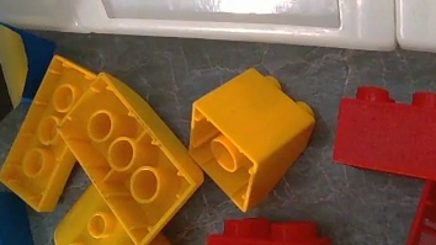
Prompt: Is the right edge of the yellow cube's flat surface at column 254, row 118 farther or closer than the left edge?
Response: farther

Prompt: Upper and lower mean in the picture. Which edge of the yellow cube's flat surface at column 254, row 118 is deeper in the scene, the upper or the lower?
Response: upper

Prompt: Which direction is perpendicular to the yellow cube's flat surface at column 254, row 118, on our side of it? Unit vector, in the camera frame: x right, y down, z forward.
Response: (0.10, -0.62, -0.78)

